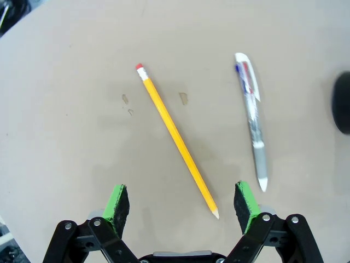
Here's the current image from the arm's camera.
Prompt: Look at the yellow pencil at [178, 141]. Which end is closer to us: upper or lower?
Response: Upper.

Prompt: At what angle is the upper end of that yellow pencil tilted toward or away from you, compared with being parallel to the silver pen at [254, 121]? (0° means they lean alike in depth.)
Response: 0 deg.

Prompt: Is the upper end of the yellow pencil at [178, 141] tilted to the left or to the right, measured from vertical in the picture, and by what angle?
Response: Left by 28 deg.

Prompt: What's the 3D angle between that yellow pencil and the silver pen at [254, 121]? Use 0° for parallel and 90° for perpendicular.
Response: 15 deg.

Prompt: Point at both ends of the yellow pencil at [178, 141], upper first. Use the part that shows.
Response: [138, 64] and [219, 218]

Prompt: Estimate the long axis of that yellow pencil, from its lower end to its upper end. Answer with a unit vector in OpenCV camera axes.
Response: (-0.46, -0.88, -0.09)

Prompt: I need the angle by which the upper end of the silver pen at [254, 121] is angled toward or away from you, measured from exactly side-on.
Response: Toward by 8 deg.

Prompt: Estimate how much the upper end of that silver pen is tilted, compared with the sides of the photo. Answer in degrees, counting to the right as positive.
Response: -10

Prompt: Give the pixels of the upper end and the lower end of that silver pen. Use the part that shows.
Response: [239, 52] and [263, 191]

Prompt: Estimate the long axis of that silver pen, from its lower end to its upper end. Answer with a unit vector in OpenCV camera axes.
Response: (-0.21, -0.97, -0.10)

